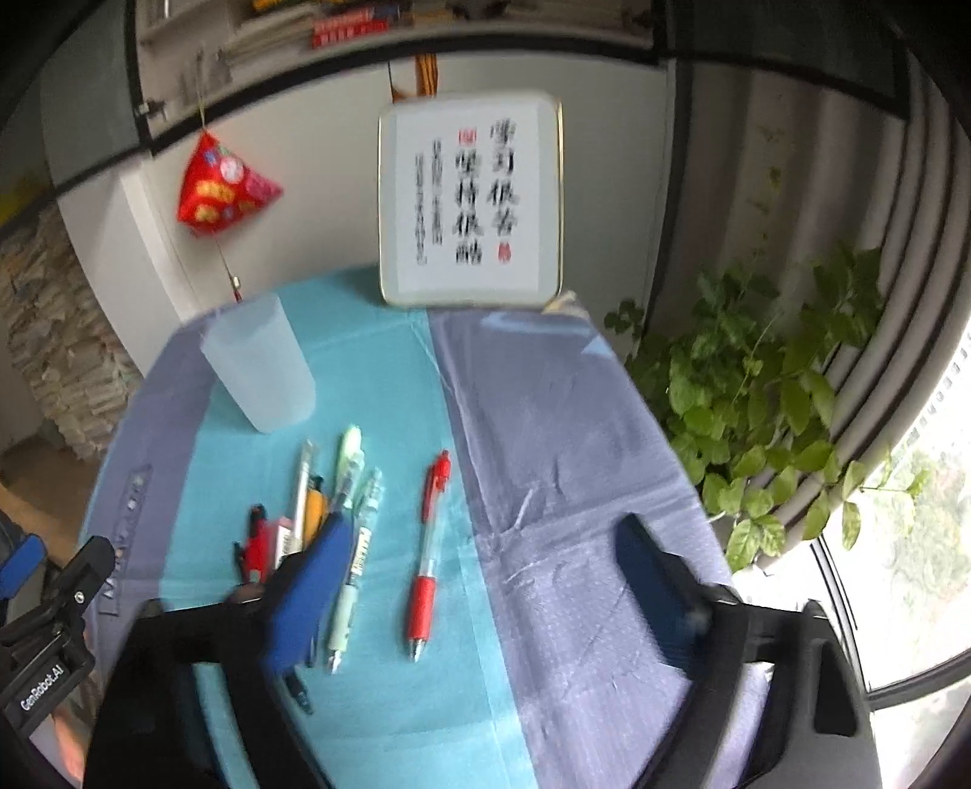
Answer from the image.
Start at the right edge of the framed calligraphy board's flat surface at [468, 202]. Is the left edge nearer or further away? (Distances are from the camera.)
Further away.
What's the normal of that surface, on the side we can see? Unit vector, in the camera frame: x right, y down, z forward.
x=-0.15, y=0.35, z=-0.93
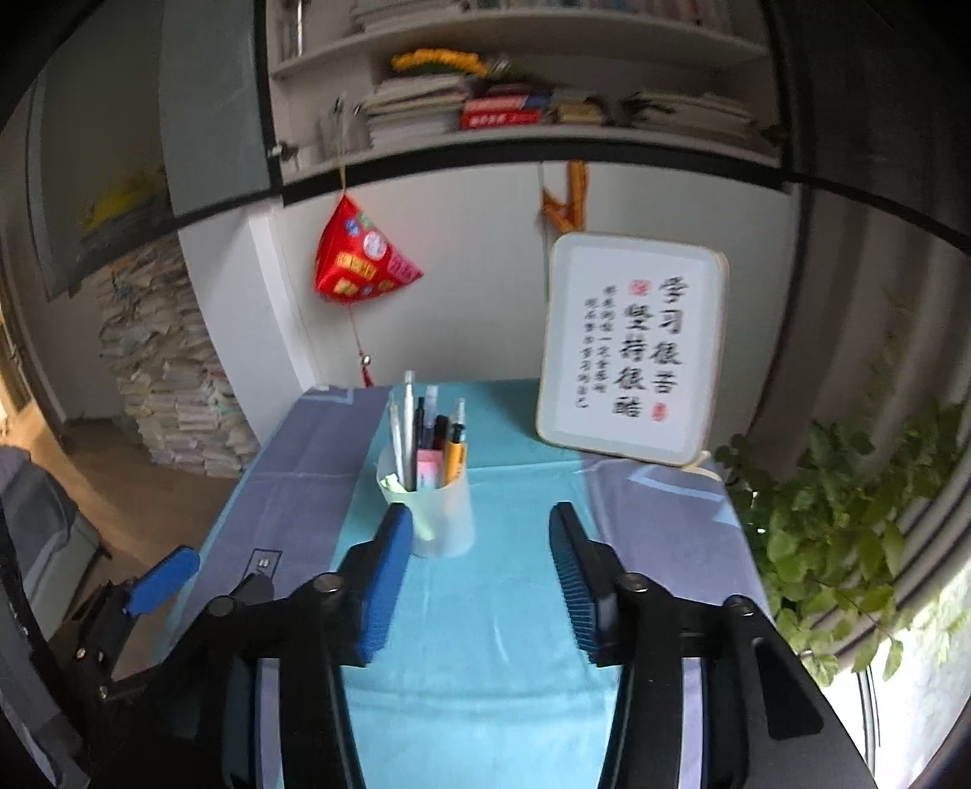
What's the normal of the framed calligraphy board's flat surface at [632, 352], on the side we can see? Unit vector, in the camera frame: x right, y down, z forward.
x=-0.38, y=0.14, z=-0.91
